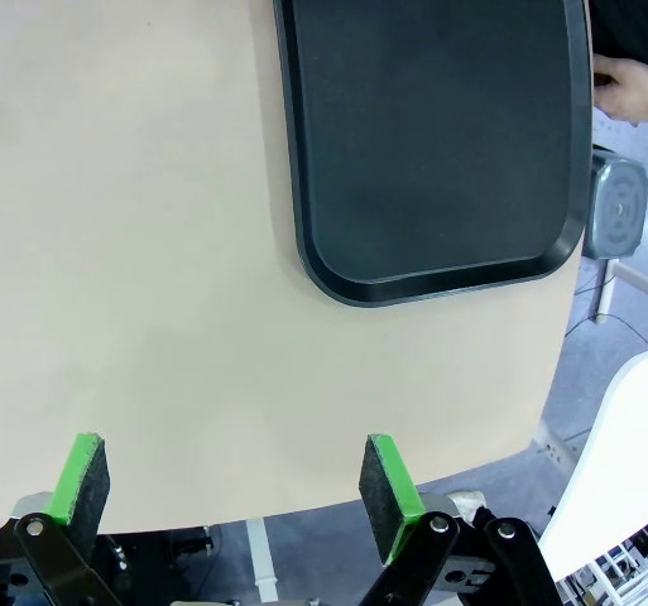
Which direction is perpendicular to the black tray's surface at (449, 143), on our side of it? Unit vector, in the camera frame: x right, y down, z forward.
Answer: [0.28, 0.40, -0.87]
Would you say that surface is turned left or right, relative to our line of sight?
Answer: right
